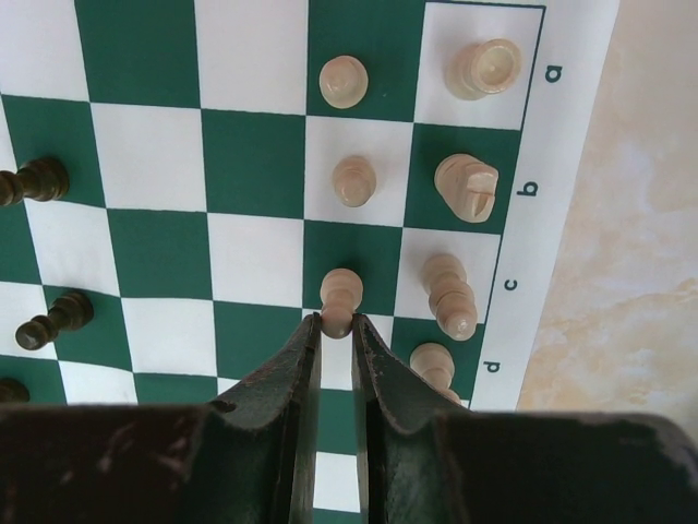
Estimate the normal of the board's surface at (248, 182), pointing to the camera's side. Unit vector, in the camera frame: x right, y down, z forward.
x=-0.06, y=0.35, z=-0.94

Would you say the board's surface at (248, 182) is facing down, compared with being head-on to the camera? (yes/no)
yes

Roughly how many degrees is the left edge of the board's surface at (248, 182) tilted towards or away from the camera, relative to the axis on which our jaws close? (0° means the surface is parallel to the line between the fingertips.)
4° away from the camera

